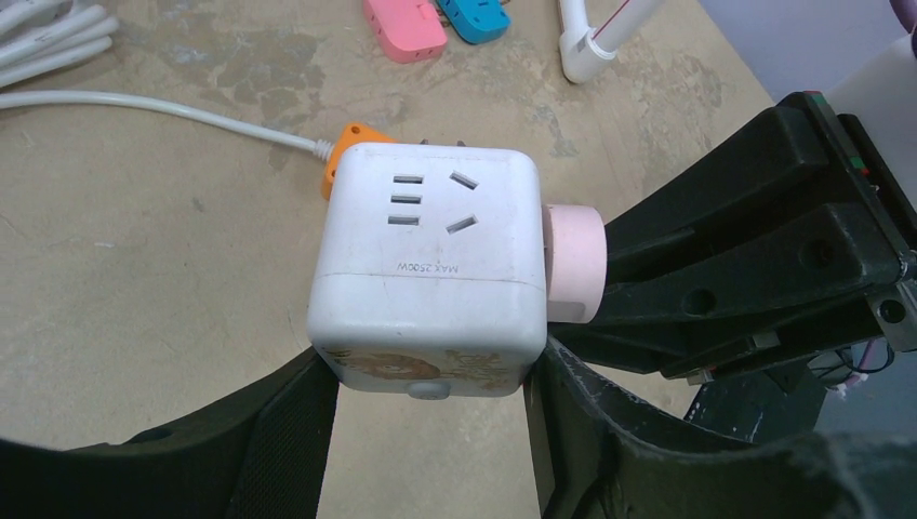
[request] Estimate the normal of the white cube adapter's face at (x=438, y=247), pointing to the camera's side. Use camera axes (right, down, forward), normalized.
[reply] x=0.04, y=-0.43, z=-0.90
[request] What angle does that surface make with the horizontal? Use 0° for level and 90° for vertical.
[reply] 22°
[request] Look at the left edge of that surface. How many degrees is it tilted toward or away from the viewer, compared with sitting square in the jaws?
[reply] 2° toward the viewer
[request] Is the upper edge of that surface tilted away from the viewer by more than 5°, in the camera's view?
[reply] Yes
